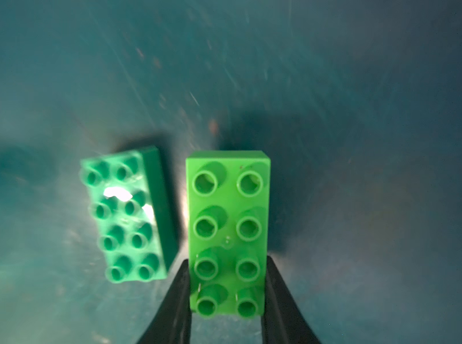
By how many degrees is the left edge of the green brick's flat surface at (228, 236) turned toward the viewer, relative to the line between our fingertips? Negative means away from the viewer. -3
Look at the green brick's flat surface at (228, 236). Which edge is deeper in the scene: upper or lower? The lower edge.
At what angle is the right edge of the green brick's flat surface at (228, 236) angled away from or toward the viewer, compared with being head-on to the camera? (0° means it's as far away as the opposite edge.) Away from the viewer by 1 deg.
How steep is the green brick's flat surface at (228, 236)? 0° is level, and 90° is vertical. 6 deg.
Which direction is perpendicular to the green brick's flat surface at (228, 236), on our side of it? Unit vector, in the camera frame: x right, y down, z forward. x=0.03, y=0.19, z=-0.98
